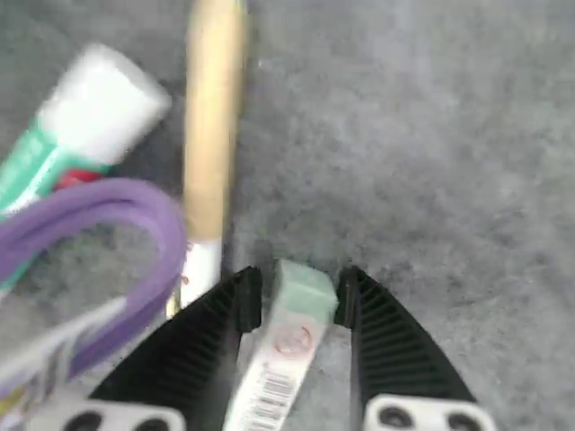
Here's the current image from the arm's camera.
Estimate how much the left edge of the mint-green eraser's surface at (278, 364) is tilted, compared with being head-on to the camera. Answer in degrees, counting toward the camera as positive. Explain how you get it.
Normal (right, down, forward): [0.02, 0.31, -0.95]
Result: 1
